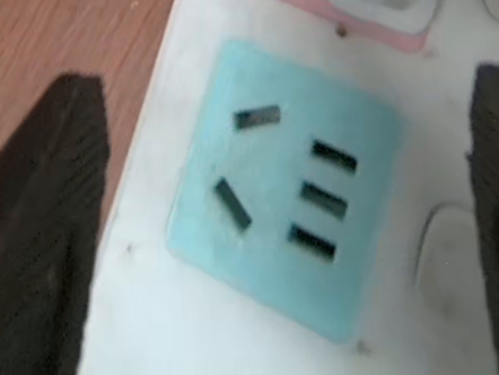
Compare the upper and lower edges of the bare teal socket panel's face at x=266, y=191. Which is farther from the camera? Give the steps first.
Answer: Normal (right, down, forward): x=-0.33, y=0.25, z=-0.91
Result: Lower
